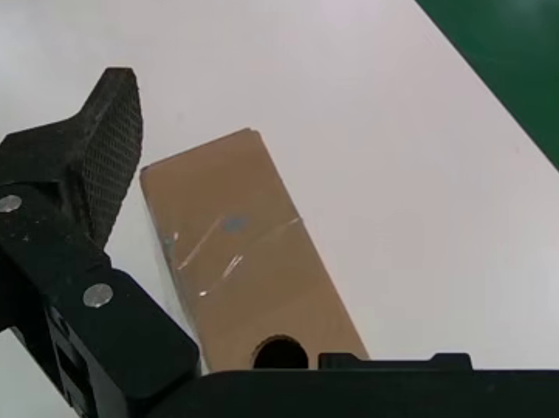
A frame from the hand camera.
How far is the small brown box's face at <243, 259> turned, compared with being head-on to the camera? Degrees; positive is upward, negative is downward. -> 21
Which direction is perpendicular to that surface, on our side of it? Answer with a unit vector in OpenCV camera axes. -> (0.01, -0.42, -0.91)
